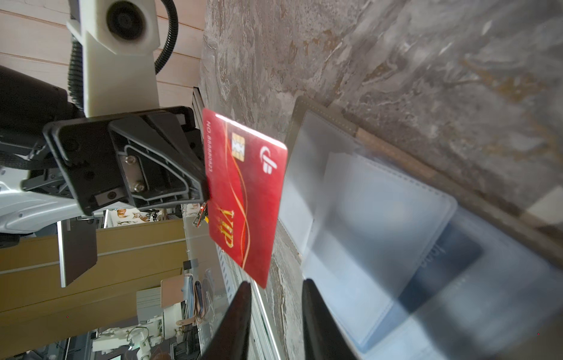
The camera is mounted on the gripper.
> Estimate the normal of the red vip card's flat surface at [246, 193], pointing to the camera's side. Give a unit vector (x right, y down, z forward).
x=-0.60, y=0.34, z=-0.73
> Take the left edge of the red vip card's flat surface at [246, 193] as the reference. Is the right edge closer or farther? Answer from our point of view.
Closer.
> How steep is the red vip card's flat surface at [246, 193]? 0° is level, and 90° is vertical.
25 degrees.
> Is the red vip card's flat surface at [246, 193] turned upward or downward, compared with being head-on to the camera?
Downward.
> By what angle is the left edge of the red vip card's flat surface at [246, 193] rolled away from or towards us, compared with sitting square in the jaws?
39 degrees away from us.
